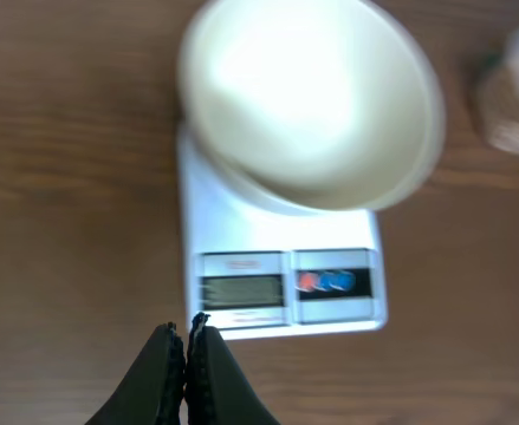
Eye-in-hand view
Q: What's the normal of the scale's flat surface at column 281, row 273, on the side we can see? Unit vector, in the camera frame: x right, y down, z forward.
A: (0.33, -0.18, -0.93)
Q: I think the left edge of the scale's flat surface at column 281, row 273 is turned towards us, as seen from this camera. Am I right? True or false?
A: true
